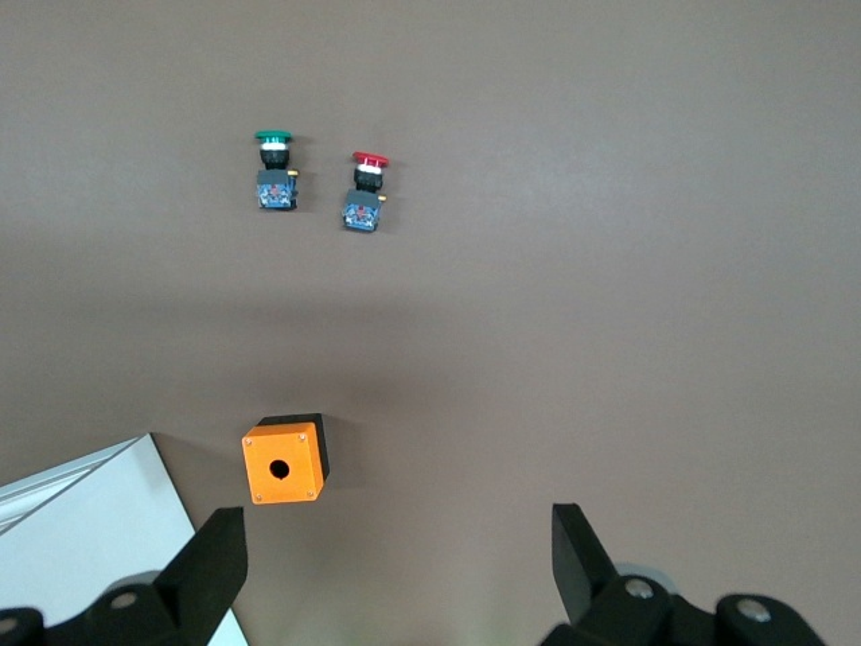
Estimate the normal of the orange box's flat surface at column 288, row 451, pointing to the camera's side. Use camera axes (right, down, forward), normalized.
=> [-0.04, 0.17, -0.99]
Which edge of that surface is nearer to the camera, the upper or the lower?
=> The upper edge.
